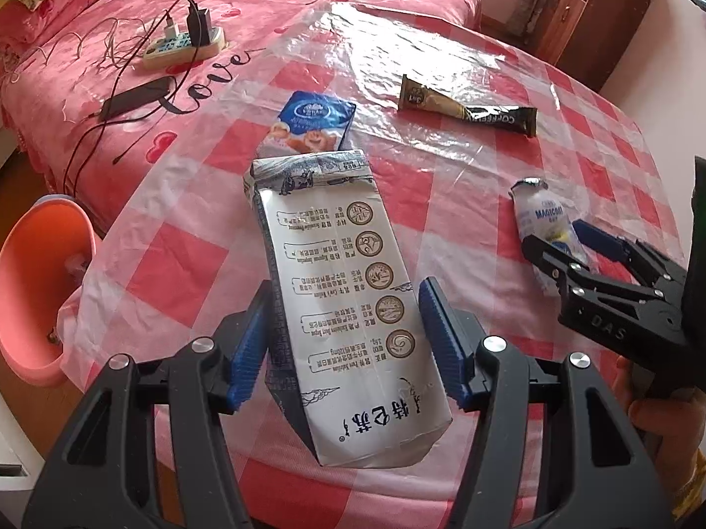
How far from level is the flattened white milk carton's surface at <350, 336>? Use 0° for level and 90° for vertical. 8°
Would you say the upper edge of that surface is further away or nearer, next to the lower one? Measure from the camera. further away
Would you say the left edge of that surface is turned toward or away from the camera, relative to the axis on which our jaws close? toward
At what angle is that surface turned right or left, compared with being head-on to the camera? 14° right
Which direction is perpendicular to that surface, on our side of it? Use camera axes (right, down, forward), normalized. [0.25, -0.39, -0.89]
